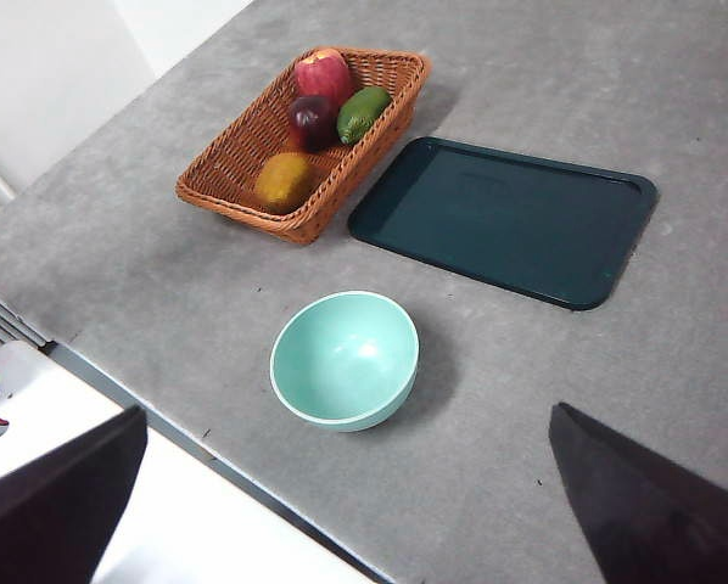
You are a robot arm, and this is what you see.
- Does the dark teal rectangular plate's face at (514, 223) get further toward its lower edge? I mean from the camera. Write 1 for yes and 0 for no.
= 0
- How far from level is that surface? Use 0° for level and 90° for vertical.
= 0 degrees
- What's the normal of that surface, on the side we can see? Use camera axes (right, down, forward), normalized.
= (-0.24, -0.60, -0.76)
